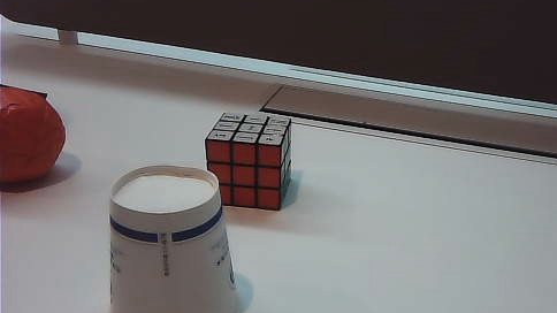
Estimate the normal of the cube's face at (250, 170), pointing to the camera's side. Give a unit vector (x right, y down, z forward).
x=-0.15, y=0.42, z=-0.89
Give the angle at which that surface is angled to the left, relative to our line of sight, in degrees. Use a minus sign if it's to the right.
13
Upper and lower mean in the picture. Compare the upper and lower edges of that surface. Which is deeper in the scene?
lower
